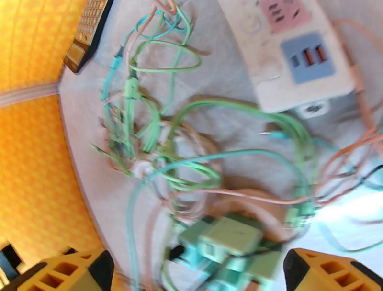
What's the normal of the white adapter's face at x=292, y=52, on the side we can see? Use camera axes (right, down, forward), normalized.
(-0.65, 0.21, -0.73)
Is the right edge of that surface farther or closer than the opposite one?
closer
